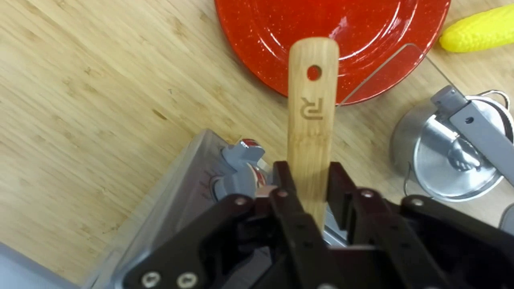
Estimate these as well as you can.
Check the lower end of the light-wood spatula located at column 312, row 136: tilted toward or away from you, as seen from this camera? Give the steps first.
Ends: lower column 307, row 233; upper column 316, row 37
Axis, upper to lower (right, down, forward): x=0.01, y=0.96, z=0.29
Result: away
